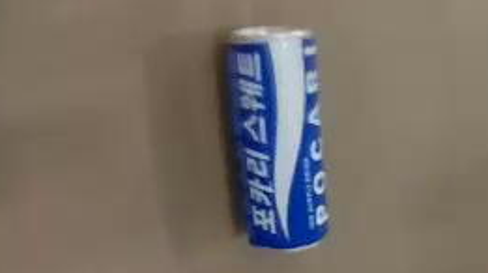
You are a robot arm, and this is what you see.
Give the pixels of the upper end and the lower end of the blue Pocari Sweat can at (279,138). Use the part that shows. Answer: (275,26) and (285,249)
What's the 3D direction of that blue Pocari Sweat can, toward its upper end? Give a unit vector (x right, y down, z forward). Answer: [-0.07, -0.97, -0.22]
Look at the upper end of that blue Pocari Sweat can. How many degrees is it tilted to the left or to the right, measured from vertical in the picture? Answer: To the left by 3 degrees
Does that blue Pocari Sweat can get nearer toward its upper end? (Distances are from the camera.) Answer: Yep
